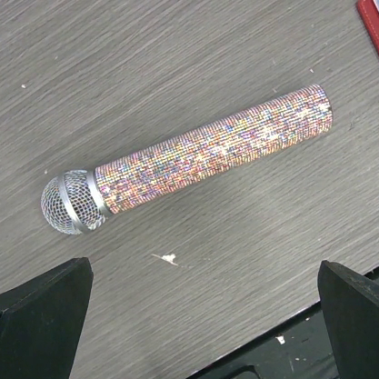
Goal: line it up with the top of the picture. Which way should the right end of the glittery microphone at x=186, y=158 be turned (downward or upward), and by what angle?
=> turn it downward by 21 degrees
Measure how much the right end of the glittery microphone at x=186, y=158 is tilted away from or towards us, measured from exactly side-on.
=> 0 degrees
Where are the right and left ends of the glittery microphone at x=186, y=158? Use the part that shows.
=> x=329, y=102 and x=43, y=214
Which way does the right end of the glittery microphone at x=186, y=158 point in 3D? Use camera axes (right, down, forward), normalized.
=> [0.93, -0.37, -0.02]
